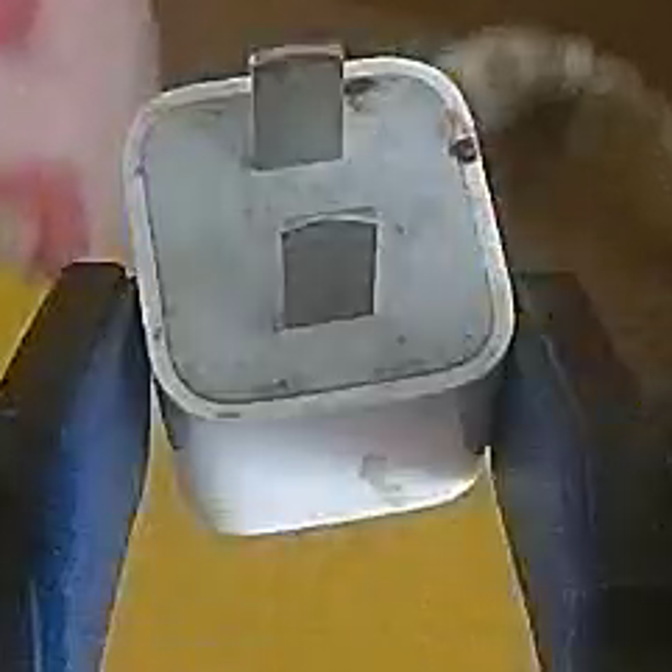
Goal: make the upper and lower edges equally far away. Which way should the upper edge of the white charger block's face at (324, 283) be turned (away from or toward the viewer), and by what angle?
Turn it 24 deg toward the viewer.

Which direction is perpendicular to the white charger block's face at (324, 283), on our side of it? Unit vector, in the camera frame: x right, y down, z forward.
[-0.08, -0.39, -0.92]

